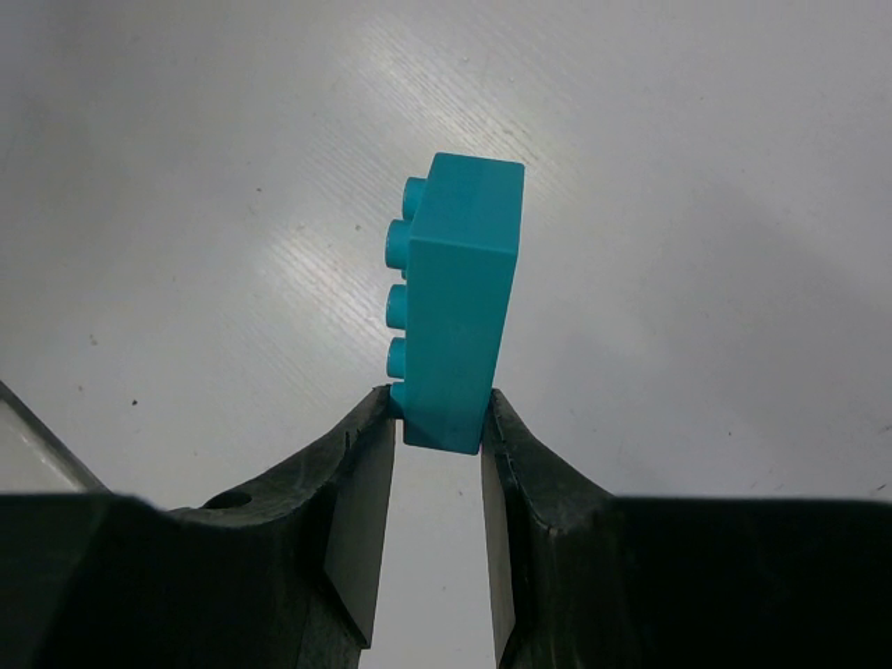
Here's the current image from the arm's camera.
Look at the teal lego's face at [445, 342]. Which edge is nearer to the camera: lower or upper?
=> Upper
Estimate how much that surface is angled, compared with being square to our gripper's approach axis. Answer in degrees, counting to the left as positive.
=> 6
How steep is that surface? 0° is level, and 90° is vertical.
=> 39°
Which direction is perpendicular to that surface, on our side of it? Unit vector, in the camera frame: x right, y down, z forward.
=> (-0.12, 0.70, -0.70)
